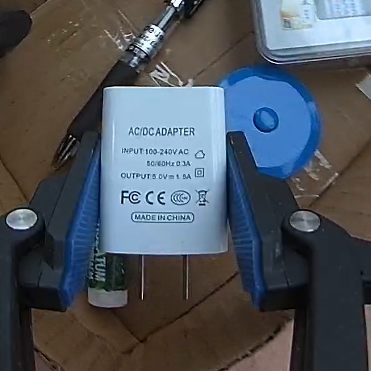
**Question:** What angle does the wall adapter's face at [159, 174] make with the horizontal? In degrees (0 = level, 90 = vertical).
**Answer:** 7°.

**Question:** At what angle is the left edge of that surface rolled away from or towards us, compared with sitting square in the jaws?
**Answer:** Towards us by 1°.

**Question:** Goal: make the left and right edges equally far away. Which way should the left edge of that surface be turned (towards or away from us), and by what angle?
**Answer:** 0°.

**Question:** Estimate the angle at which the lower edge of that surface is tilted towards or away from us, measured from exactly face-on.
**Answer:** 0°.

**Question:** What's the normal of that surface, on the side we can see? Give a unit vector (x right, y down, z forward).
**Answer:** [0.07, 0.03, -1.00]

